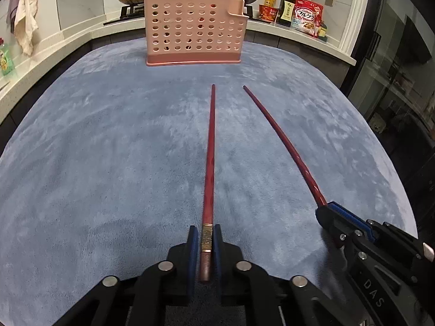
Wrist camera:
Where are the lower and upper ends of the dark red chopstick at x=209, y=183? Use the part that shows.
x=204, y=281 and x=213, y=84

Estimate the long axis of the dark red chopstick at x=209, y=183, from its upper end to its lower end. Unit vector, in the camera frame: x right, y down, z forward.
x=-0.01, y=0.78, z=-0.63

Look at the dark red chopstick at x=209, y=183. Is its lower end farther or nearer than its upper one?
nearer

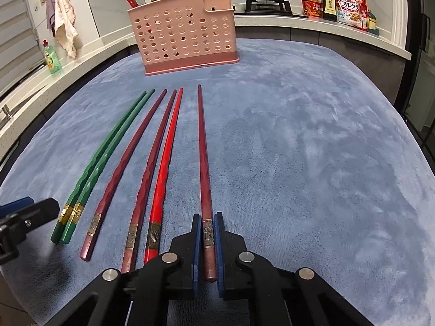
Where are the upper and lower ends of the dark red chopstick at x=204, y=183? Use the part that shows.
x=199, y=84 and x=211, y=281

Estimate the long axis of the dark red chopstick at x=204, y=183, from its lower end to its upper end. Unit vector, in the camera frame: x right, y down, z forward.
x=-0.09, y=-0.72, z=0.69

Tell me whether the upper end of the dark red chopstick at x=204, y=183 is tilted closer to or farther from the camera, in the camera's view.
farther from the camera

